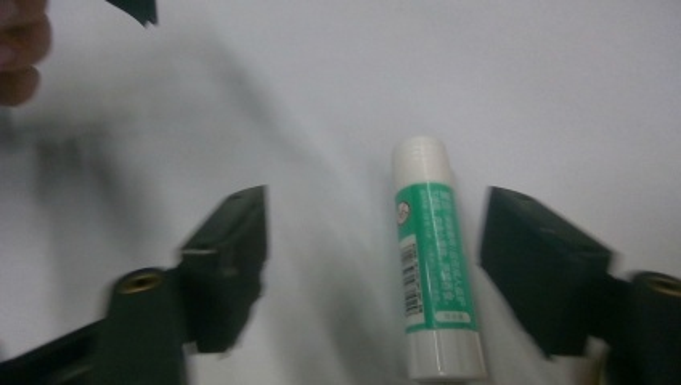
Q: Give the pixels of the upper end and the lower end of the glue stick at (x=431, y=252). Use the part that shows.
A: (x=419, y=137) and (x=445, y=382)
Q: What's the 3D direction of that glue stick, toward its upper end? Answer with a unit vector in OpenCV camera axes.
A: [0.03, -0.85, 0.52]
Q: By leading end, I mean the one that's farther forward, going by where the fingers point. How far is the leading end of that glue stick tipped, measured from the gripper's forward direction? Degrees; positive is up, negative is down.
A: 41
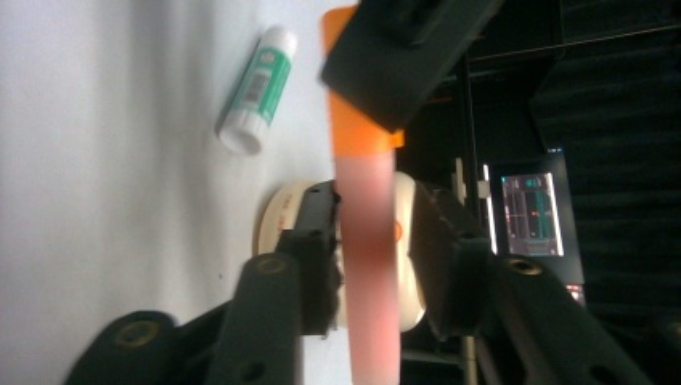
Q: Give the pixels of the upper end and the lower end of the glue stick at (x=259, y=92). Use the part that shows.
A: (x=283, y=28) and (x=236, y=153)
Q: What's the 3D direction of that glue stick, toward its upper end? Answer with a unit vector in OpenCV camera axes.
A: [0.14, -0.85, 0.51]
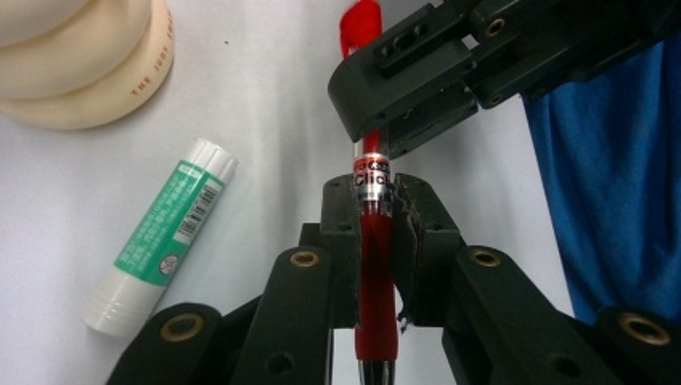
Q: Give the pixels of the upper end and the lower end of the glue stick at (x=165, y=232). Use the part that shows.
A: (x=216, y=146) and (x=105, y=333)
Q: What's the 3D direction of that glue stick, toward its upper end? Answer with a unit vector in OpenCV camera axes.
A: [0.42, -0.87, 0.25]
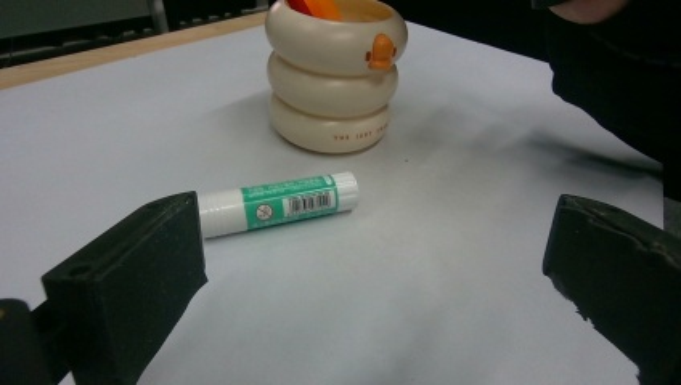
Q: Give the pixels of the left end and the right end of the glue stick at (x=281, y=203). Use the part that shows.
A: (x=200, y=219) and (x=357, y=189)
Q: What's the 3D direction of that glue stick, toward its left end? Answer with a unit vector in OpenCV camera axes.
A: [-0.93, 0.17, -0.33]
